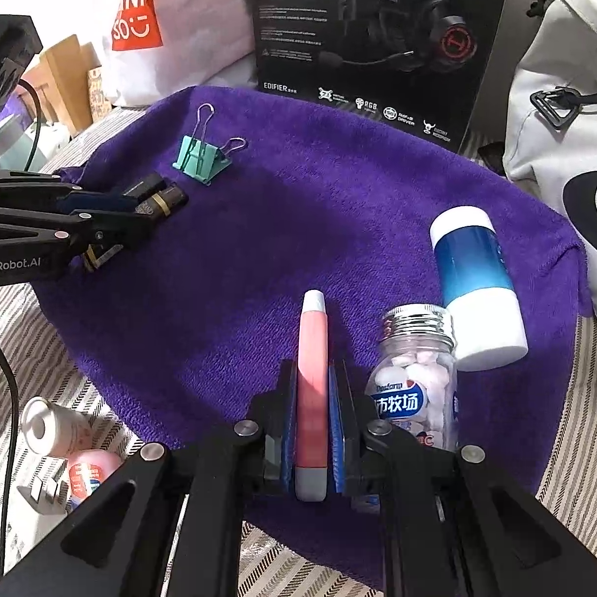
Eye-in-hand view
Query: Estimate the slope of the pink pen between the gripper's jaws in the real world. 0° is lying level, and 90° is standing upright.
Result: 7 degrees.
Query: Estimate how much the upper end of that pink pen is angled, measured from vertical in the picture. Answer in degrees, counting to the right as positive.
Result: 0
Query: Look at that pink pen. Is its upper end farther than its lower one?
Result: Yes.
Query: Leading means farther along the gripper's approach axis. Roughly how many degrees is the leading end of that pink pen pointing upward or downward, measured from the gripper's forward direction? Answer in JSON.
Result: {"direction": "up", "degrees": 39}
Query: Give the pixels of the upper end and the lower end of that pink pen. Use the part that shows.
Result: (313, 290) and (312, 502)
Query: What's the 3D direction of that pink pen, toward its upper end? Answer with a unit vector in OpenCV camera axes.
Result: x=0.03, y=-0.82, z=0.57
